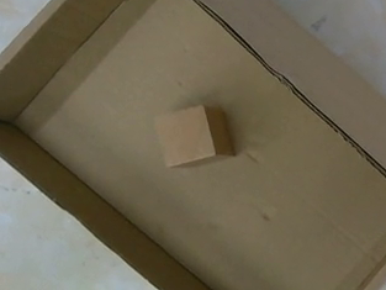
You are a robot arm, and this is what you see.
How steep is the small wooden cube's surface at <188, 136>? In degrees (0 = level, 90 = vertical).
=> 12°
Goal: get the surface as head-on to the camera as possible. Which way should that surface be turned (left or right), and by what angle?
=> turn it 22° right
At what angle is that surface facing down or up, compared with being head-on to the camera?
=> 7° down
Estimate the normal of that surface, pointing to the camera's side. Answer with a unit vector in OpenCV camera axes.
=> [-0.37, 0.13, -0.92]
